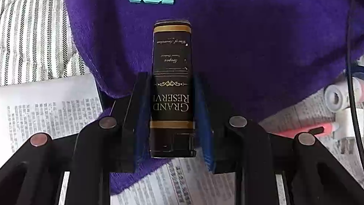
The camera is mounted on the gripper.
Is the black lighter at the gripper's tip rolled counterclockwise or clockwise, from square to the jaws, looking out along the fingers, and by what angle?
counterclockwise by 1°
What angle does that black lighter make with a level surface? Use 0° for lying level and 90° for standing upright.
3°
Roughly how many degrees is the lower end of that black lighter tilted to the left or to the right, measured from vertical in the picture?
to the right by 1°
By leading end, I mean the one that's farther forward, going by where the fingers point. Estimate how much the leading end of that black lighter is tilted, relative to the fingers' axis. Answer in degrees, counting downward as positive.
-47
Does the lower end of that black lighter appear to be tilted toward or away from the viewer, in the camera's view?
toward the viewer
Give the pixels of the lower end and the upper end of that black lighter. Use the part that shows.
(173, 158) and (171, 19)
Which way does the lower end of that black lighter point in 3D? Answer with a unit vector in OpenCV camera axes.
(0.03, 0.99, -0.12)
